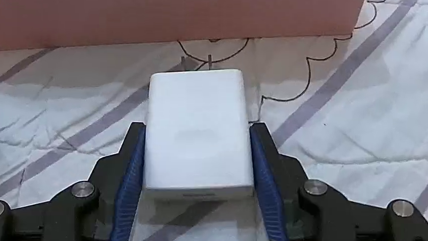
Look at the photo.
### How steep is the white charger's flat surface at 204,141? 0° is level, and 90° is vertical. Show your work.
Normal (right, down, forward): (-0.10, -0.46, -0.88)
Up: (-0.07, -0.40, -0.91)
Result: 4 degrees

